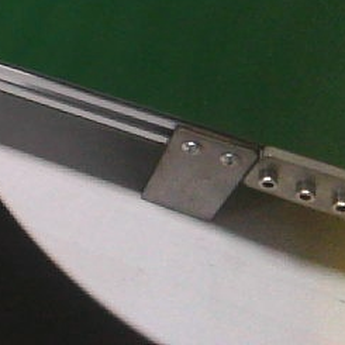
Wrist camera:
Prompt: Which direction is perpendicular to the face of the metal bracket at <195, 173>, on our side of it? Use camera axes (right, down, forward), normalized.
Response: (-0.18, 0.84, -0.52)

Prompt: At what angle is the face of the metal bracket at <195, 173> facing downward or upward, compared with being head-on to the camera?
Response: 58° down

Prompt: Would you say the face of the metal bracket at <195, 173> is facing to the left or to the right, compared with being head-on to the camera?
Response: Left

